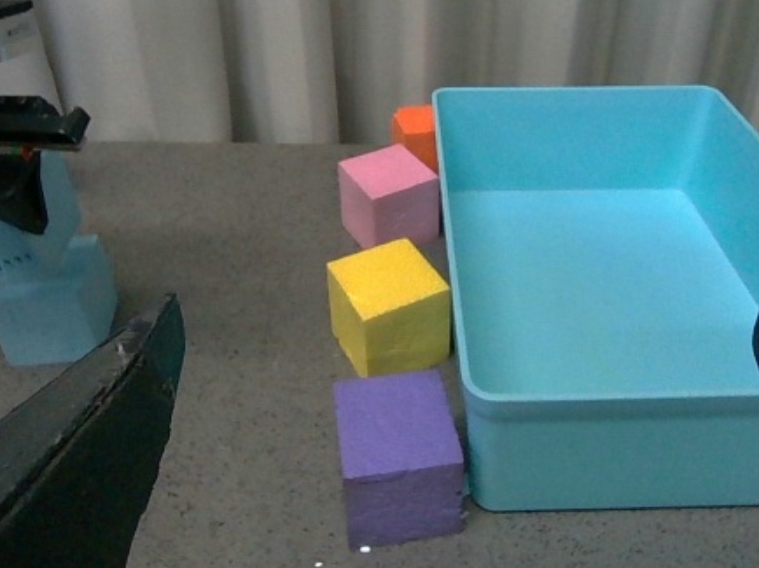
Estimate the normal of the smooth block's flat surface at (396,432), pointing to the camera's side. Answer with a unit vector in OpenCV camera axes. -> x=-0.02, y=-0.75, z=-0.66
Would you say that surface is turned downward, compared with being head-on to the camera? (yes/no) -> No
